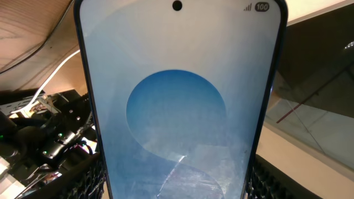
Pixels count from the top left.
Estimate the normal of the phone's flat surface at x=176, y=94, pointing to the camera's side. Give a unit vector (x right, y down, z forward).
(-0.05, 0.33, -0.94)
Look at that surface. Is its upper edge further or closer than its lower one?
closer
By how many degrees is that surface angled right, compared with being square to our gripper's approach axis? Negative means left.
-2
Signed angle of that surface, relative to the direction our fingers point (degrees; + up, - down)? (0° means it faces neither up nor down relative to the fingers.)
7
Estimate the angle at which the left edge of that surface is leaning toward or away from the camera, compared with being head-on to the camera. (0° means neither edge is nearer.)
away by 3°
